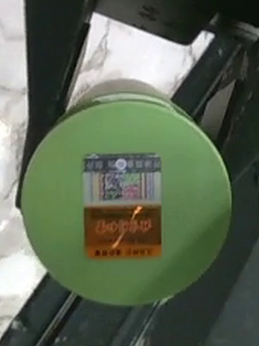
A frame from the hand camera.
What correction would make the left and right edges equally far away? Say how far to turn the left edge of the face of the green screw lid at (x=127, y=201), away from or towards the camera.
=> Turn it 4° away from the camera
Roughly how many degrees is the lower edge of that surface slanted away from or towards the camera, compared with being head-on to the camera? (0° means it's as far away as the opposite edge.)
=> 12° away
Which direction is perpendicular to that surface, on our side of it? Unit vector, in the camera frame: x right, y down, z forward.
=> [0.07, 0.17, -0.98]
